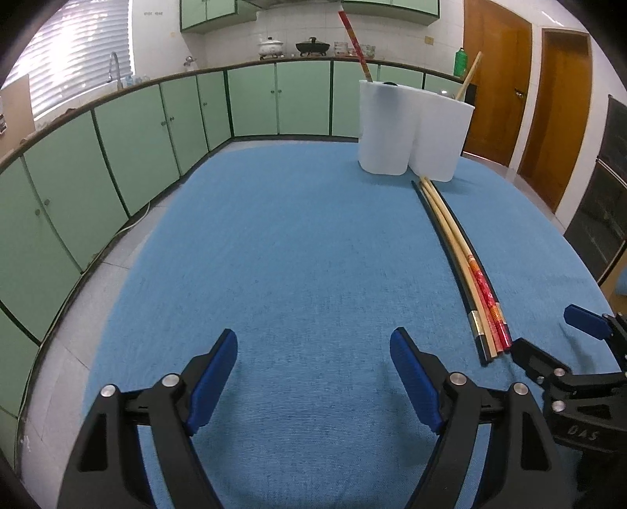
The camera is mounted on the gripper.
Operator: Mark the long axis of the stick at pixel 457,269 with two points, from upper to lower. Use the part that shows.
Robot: 413,180 and 487,364
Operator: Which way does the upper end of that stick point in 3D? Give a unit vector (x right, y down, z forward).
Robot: [0.08, -0.69, 0.72]
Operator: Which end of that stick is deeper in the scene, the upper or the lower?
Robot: The upper end
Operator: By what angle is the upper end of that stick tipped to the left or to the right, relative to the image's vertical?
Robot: To the left by 22°
